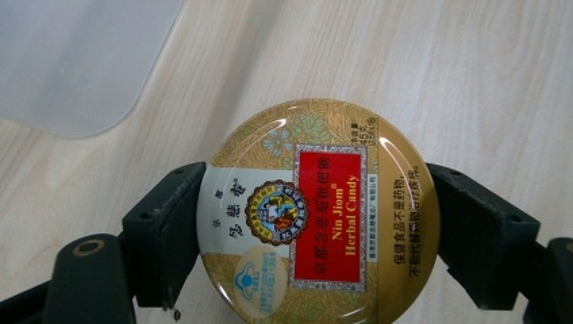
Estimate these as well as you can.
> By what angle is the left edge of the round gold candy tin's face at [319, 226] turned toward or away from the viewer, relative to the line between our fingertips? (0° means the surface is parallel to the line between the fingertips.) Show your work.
Normal (right, down, forward): (-0.04, -0.09, -0.99)
Line between the fingertips: (1.00, 0.01, 0.00)
Result: 2° away from the viewer
